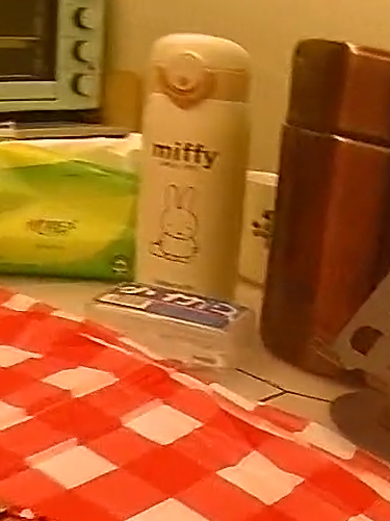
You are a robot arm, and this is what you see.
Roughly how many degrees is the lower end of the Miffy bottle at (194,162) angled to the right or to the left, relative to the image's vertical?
4° left
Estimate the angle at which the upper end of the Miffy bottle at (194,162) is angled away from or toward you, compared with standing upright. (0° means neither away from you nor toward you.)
1° toward
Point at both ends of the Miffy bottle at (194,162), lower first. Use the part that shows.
(184,292) and (201,34)
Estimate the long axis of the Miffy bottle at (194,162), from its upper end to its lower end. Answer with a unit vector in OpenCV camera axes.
[-0.09, 0.96, 0.25]
